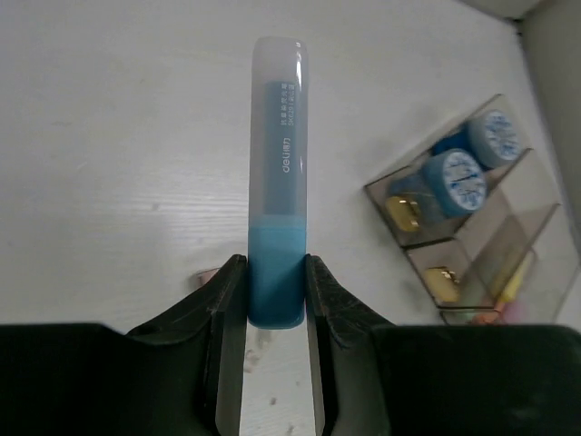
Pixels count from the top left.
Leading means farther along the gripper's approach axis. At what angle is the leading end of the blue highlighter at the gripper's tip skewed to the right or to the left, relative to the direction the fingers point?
2° to the right
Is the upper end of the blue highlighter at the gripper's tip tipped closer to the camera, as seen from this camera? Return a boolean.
false
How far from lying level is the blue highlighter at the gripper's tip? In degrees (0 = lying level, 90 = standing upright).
9°
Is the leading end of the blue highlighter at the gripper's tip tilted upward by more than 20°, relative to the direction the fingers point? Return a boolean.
true
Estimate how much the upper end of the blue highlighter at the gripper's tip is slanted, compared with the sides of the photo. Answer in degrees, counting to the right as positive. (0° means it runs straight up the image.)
1
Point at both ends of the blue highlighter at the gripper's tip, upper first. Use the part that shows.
(281, 37) and (275, 328)
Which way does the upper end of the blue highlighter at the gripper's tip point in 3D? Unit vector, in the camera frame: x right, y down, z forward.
(0.02, -0.99, 0.11)
